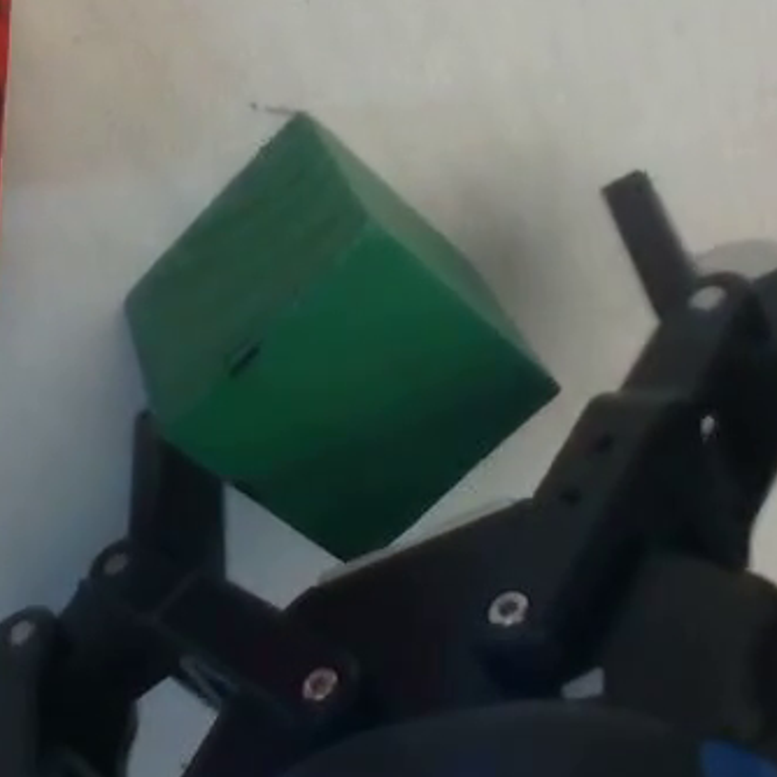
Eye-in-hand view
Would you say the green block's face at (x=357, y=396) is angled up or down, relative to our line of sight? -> Down
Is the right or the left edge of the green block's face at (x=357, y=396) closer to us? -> Left
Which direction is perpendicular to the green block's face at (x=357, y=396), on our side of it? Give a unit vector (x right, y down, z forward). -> x=0.29, y=0.49, z=-0.82
